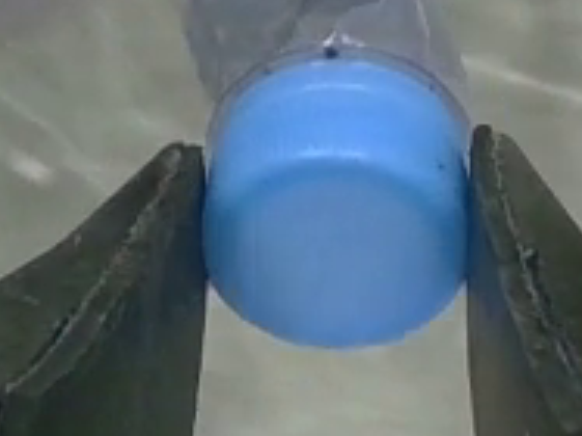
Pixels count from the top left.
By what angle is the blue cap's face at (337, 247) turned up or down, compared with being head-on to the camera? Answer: 37 deg down
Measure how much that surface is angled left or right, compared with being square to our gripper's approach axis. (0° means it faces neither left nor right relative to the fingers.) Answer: 3 deg right
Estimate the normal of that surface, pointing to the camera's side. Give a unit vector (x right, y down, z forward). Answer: (-0.02, 0.58, -0.81)
